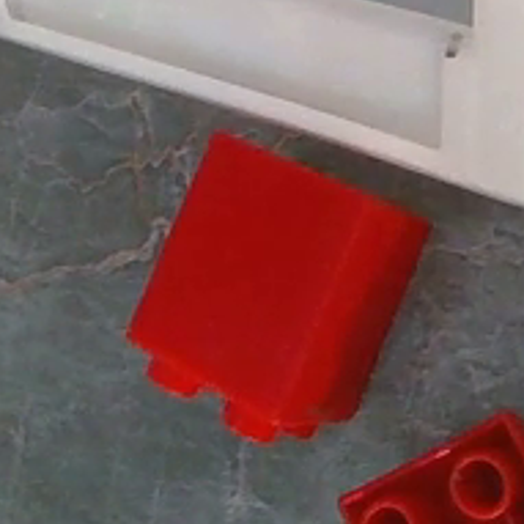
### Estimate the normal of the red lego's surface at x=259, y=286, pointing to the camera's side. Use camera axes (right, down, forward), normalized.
x=-0.43, y=-0.09, z=-0.90

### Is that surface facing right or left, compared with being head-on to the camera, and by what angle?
Left by 26°

